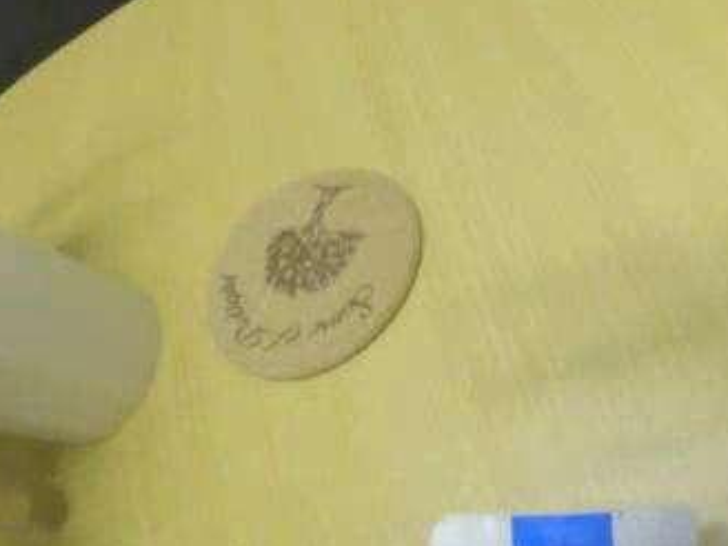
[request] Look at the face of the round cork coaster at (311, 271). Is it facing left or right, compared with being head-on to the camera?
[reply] left
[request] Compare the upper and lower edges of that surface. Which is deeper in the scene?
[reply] upper
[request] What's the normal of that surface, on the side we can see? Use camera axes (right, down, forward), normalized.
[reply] (-0.46, -0.46, -0.76)
